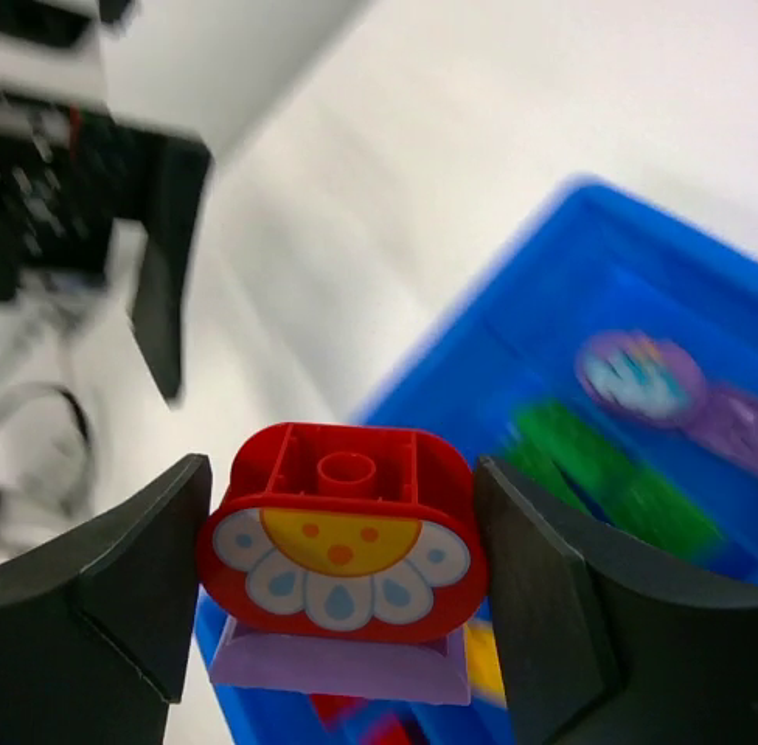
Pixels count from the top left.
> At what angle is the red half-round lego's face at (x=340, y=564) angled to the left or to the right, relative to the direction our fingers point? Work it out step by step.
Normal (right, down, forward): x=-0.04, y=0.41, z=-0.91
Fingers: x=-0.04, y=-0.75, z=0.66
Result: 6 degrees left.
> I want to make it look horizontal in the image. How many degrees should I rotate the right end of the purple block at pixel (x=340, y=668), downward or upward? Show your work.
Ends: right (x=469, y=679); left (x=212, y=655)
Result: Turn it 5 degrees up.
